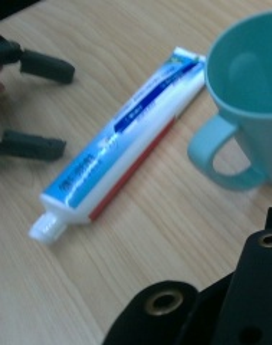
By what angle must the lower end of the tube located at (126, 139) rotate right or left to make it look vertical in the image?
turn it right by 40°
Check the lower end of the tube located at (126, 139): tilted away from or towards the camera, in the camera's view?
towards
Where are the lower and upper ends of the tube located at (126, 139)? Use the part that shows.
(40, 241) and (198, 52)
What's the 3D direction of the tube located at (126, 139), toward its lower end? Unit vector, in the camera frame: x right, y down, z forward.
x=-0.54, y=0.80, z=-0.25
